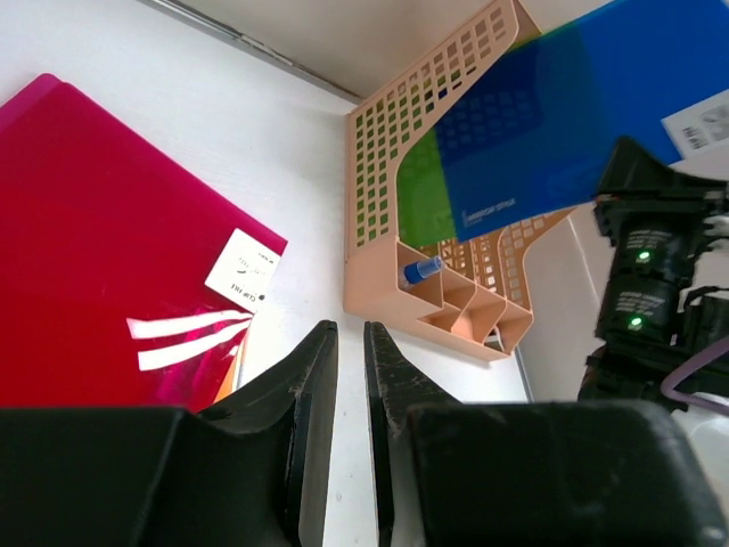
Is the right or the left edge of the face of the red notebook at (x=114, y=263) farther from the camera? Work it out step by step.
Normal (right, down, forward): x=0.65, y=-0.33, z=-0.68
Result: right
